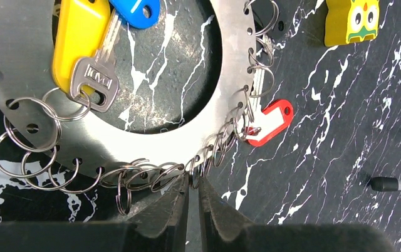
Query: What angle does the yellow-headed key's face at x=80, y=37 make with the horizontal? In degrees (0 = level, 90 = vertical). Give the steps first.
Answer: Normal (right, down, forward): x=0.70, y=0.18, z=-0.69
Up: x=0.55, y=0.15, z=-0.82
Result: 12 degrees.
